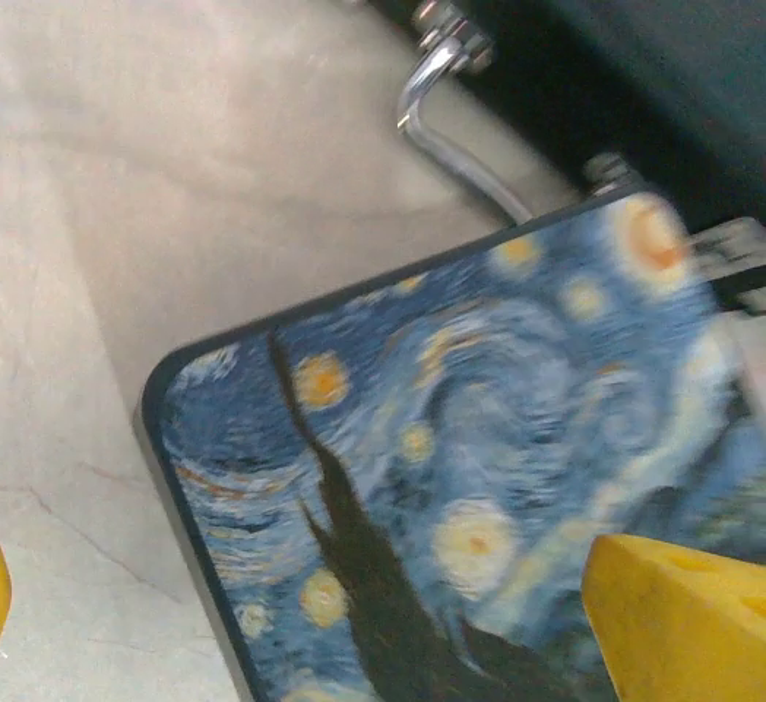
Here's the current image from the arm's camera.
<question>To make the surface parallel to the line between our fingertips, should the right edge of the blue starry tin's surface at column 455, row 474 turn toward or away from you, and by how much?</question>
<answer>Turn it toward me by 19 degrees.</answer>
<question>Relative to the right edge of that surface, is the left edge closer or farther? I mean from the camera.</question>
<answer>Closer.</answer>
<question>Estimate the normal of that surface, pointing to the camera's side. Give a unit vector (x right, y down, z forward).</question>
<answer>x=0.46, y=-0.16, z=-0.87</answer>
